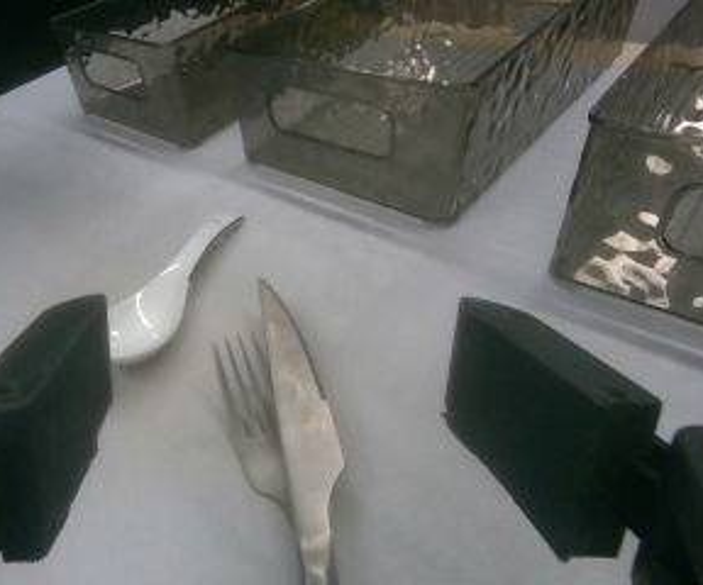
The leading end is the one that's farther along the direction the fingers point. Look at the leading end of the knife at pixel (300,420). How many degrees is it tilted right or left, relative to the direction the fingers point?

4 degrees left

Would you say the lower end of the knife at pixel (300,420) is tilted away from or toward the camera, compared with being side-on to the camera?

toward

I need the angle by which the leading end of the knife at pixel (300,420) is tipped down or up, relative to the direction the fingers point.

25 degrees up

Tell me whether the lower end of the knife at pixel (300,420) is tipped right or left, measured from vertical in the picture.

right

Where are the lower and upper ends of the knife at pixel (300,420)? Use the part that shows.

(331,584) and (272,277)

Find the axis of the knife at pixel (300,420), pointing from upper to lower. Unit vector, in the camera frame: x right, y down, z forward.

x=0.23, y=0.68, z=-0.70

